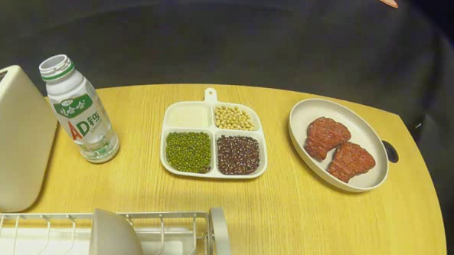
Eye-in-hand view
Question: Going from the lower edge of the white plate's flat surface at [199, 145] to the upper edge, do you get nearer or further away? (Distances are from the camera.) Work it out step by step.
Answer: Normal (right, down, forward): x=0.13, y=-0.66, z=-0.74
Result: Further away.

